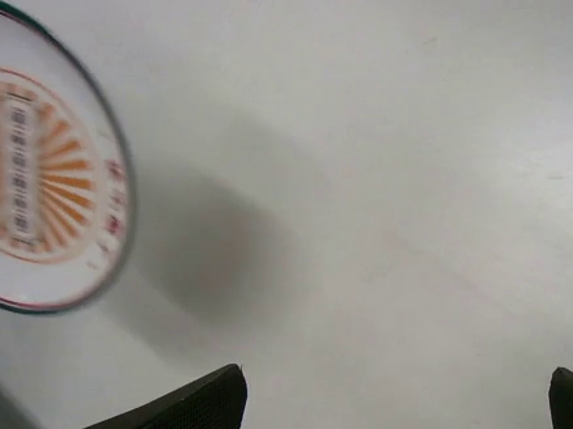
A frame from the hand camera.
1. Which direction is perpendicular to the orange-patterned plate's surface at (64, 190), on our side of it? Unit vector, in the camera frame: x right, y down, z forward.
x=-0.54, y=0.14, z=-0.83
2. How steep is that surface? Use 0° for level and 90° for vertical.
18 degrees
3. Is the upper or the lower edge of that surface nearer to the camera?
upper
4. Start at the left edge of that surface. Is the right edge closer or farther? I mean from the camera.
closer
